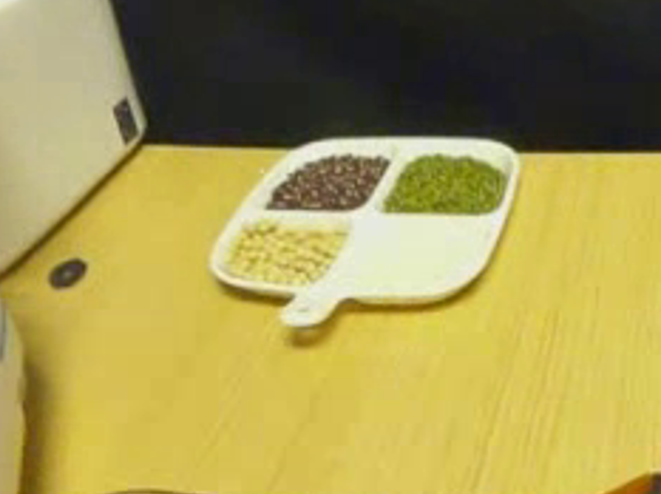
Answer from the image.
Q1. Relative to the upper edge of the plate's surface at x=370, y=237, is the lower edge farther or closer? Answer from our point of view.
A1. Closer.

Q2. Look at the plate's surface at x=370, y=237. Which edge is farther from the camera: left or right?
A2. Left.

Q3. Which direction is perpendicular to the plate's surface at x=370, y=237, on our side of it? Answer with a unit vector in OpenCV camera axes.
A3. [-0.22, -0.79, -0.58]

